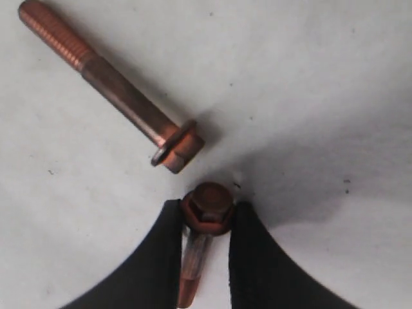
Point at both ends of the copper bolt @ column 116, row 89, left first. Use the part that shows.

column 24, row 1 and column 190, row 160

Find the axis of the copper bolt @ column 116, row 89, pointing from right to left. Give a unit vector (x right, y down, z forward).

(-0.72, -0.69, 0.04)

